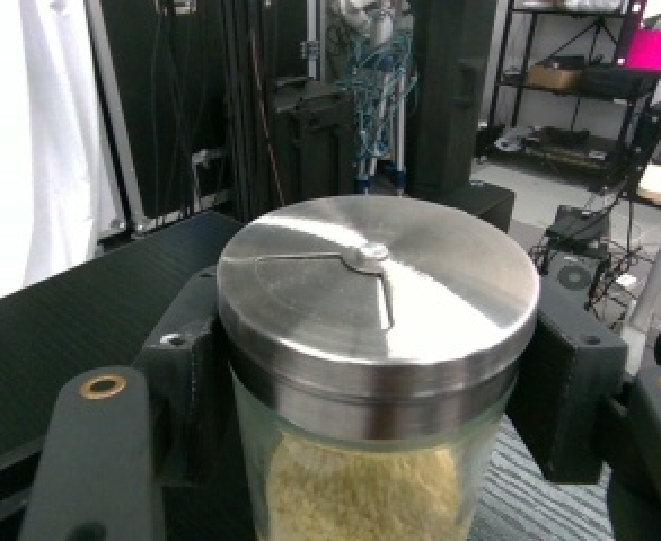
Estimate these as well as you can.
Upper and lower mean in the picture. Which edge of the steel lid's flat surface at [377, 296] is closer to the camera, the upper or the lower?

lower

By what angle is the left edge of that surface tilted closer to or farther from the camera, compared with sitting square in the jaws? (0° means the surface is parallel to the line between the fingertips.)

0 degrees

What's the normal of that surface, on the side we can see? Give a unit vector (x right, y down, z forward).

(0.02, -0.83, -0.56)

